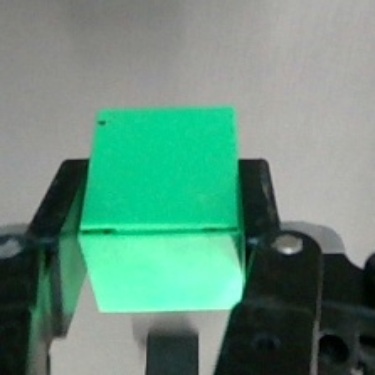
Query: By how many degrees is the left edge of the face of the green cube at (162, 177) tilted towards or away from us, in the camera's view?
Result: Away by 6 degrees
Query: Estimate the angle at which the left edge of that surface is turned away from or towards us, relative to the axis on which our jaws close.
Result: Away by 1 degree
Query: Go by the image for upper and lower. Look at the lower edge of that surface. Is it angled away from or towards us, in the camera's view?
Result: Towards
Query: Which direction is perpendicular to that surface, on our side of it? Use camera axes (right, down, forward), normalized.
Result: (-0.06, -0.60, -0.80)
